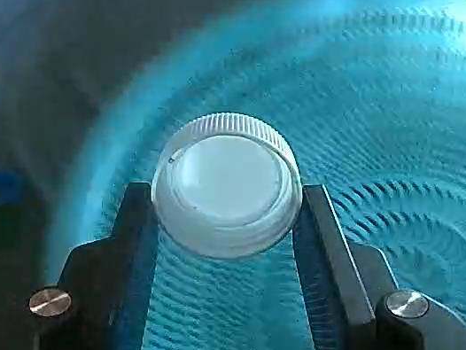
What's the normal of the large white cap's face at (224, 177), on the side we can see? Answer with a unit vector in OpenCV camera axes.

[-0.02, -0.28, -0.96]

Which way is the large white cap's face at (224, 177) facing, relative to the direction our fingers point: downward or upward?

up

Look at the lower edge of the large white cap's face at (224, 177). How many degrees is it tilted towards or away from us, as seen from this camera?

16° towards

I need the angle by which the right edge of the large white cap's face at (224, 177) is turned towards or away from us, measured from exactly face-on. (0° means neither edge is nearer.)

2° towards

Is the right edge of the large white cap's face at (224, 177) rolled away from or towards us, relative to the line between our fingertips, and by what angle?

2° towards

